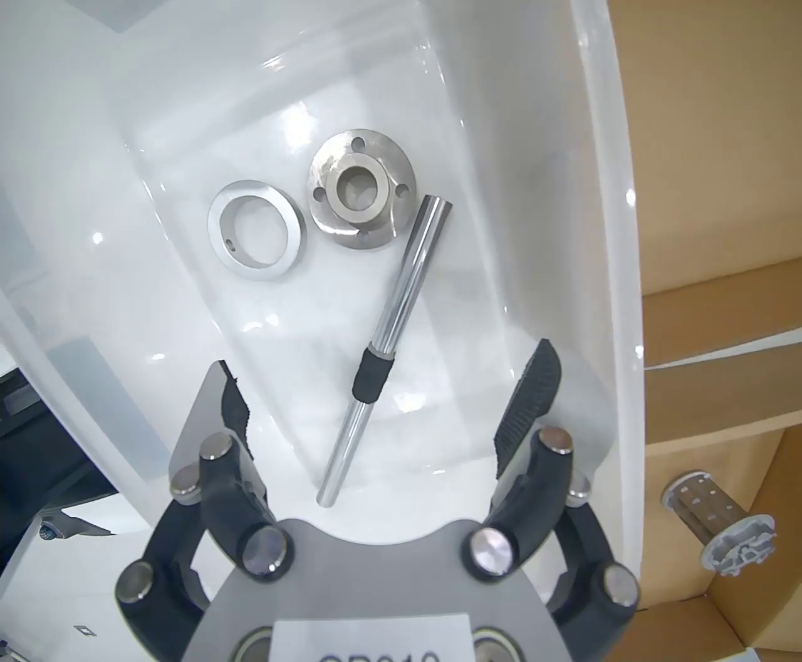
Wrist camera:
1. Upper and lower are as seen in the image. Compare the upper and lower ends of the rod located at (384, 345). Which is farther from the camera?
Lower.
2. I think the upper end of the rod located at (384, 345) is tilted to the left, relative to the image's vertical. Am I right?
No.
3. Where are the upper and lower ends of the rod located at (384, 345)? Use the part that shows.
(437, 196) and (325, 507)
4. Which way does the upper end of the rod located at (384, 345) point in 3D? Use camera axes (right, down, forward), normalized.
[0.33, -0.87, -0.36]
